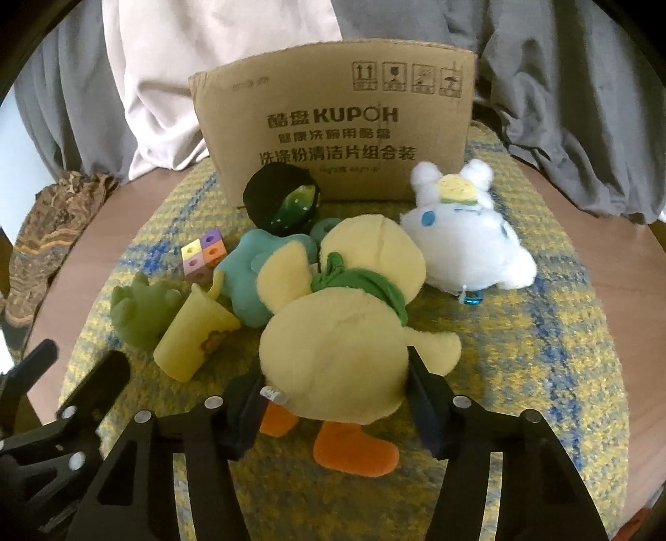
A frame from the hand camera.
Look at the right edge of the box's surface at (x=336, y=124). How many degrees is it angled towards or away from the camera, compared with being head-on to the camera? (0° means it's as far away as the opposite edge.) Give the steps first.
Normal (right, down, forward): x=-0.09, y=0.78, z=-0.62
Result: 5 degrees towards the camera

